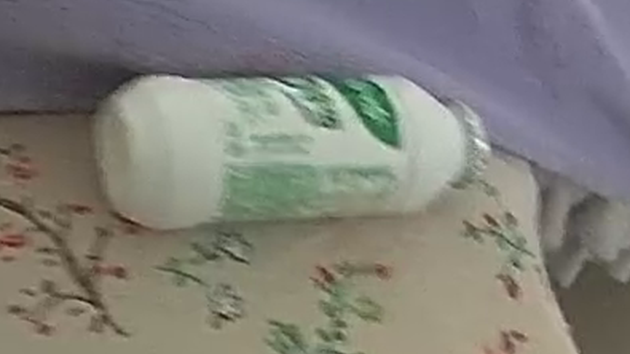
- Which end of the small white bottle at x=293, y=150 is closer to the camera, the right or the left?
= Left.
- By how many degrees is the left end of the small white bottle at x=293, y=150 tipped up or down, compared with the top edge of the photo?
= 1 deg up.
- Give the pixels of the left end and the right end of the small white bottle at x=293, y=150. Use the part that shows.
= x=94, y=151 and x=488, y=157
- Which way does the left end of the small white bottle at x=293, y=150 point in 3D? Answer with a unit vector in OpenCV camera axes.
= [-0.87, 0.03, -0.49]
